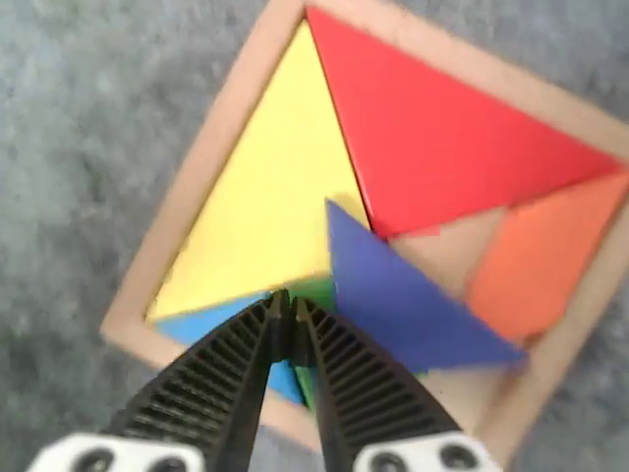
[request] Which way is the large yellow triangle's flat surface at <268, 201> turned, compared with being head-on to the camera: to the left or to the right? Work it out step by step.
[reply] Normal (right, down, forward): [-0.08, 0.06, -0.99]
Result: To the left.
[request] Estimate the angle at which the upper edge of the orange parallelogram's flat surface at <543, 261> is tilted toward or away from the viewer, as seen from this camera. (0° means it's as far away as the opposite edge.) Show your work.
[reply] Normal (right, down, forward): [-0.05, 0.06, -1.00]
Result: Toward the viewer by 7°.
